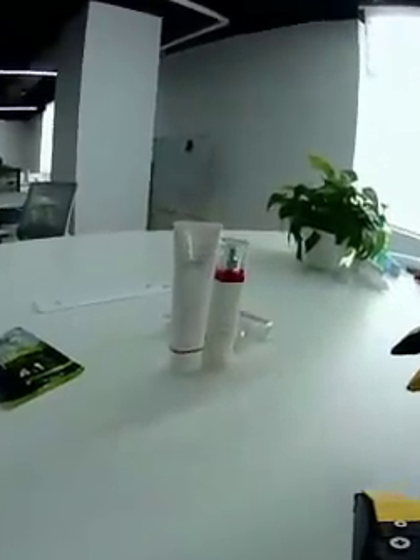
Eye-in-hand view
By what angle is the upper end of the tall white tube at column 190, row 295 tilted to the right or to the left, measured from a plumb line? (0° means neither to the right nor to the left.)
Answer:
to the left by 1°
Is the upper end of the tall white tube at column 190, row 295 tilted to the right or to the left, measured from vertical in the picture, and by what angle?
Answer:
to the right by 5°
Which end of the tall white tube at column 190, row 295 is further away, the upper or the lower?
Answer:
the lower end
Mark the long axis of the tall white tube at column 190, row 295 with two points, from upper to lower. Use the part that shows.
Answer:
column 197, row 221 and column 182, row 370
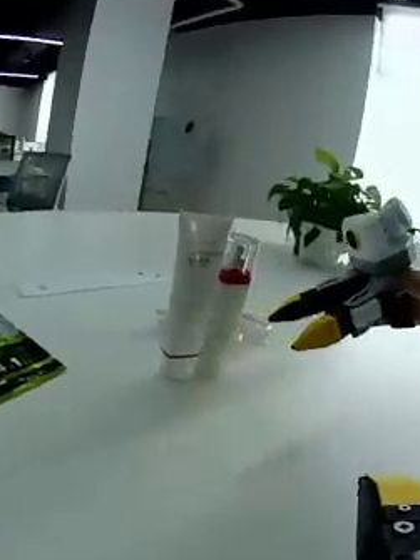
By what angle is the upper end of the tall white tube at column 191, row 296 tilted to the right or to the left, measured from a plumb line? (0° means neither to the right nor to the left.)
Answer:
0°
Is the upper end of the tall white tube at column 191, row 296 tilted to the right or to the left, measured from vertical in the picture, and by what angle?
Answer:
to the right by 12°
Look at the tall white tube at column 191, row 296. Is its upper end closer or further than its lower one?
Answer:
closer
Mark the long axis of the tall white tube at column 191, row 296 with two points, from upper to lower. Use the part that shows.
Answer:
column 209, row 213 and column 172, row 379
